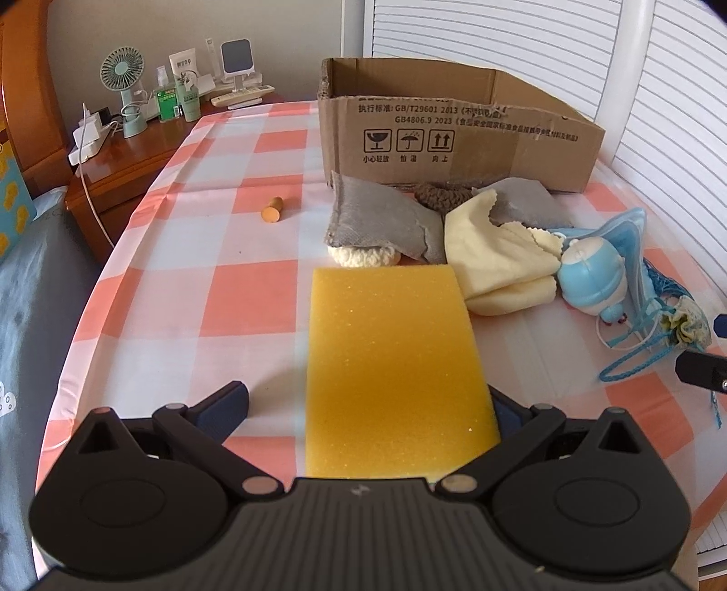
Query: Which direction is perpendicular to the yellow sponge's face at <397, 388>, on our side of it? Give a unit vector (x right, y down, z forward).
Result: (-0.01, -0.67, -0.74)
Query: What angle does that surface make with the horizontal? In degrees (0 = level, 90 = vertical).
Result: 2 deg
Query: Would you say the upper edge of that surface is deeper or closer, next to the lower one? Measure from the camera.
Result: Deeper
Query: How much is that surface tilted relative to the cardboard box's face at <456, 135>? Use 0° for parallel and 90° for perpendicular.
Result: 89 deg
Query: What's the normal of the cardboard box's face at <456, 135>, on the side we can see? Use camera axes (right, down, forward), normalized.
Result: (0.11, 0.75, -0.65)
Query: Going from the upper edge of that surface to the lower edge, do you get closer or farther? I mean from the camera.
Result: Farther
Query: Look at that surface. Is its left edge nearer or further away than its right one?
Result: Nearer
